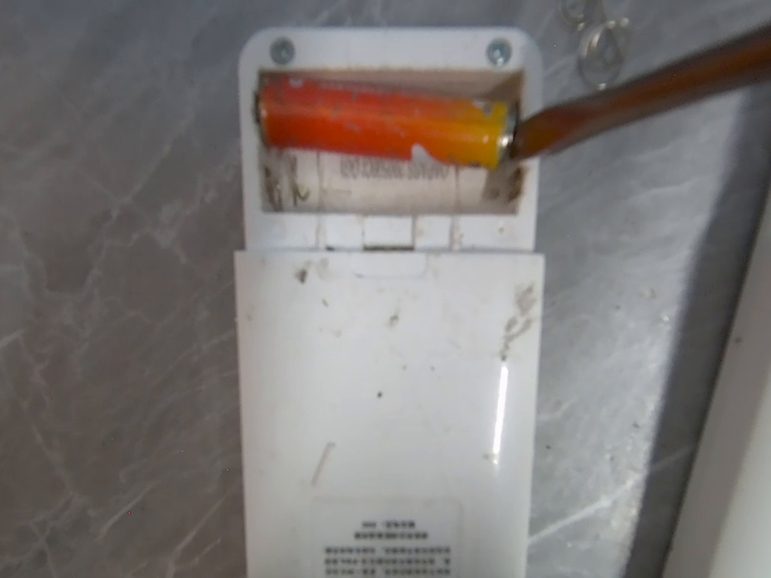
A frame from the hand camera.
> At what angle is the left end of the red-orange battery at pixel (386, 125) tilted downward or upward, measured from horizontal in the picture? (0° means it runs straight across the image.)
Up by 8 degrees.
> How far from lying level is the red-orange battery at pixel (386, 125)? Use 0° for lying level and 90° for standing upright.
7 degrees.
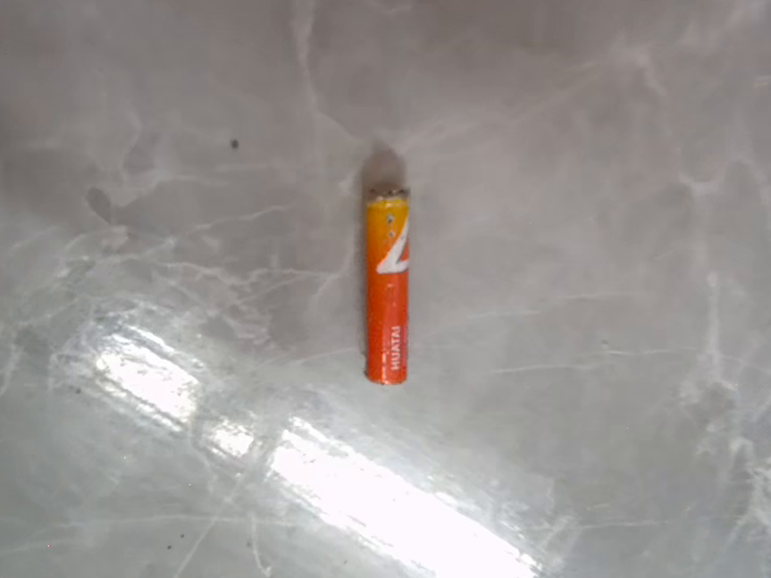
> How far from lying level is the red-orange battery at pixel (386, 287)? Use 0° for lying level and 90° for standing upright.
1 degree.
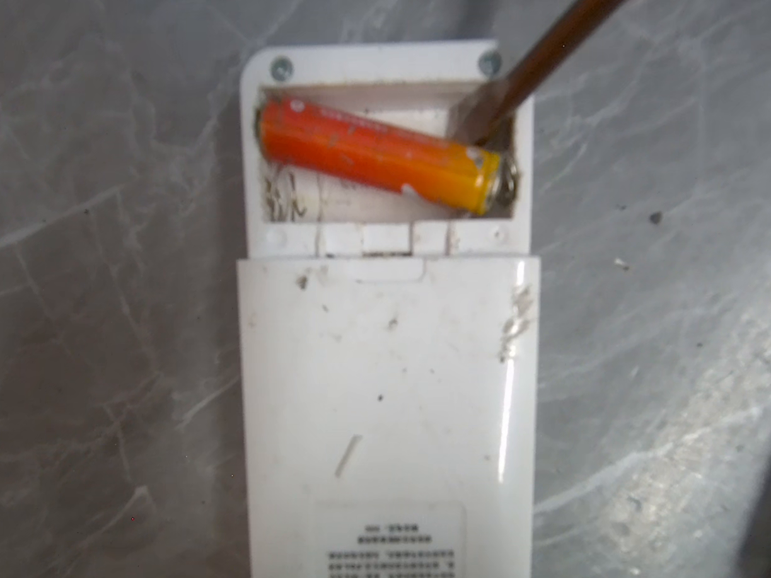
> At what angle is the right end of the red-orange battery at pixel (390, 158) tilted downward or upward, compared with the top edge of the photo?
Down by 16 degrees.
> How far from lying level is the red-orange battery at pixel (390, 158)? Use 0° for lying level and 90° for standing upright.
3 degrees.
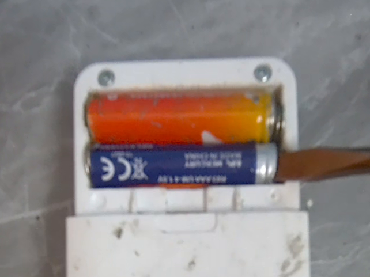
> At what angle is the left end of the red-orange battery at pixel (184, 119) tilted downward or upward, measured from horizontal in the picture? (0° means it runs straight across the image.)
0 degrees.
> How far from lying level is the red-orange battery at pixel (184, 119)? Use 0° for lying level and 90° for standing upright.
2 degrees.
